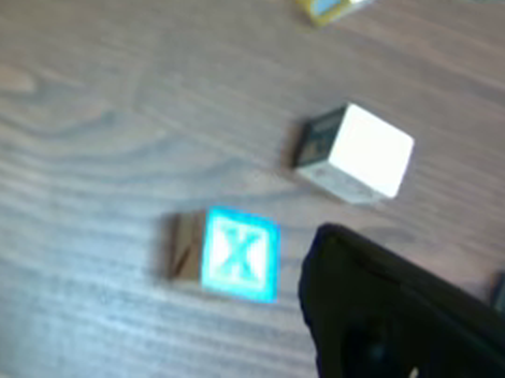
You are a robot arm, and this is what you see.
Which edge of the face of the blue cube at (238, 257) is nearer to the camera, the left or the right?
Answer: the left edge
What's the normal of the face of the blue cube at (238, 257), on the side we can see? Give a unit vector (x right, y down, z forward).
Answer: x=0.46, y=-0.15, z=-0.88
